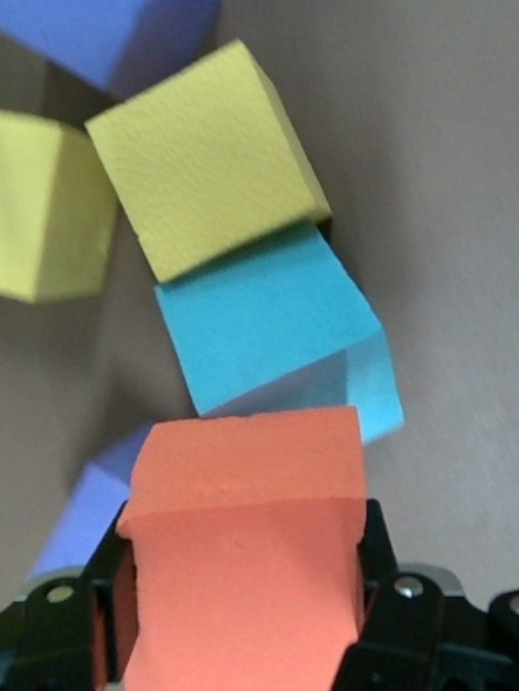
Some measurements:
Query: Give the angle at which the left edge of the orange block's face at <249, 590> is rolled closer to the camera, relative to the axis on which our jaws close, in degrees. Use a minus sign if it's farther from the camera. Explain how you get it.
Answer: Normal (right, down, forward): [-0.06, 0.18, -0.98]
Line between the fingertips: [1.00, -0.01, -0.05]
Result: -1
